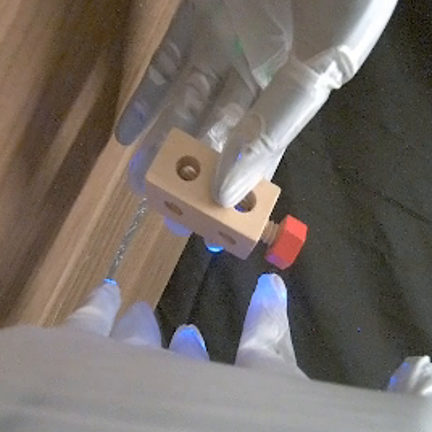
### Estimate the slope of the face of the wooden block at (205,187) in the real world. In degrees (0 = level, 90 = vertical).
86 degrees.

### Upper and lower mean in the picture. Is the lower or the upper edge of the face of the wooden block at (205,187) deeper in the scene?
The upper edge.

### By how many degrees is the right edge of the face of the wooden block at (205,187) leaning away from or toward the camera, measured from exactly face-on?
Away from the camera by 4 degrees.

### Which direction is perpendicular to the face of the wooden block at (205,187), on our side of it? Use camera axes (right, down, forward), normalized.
[0.08, -0.40, -0.91]

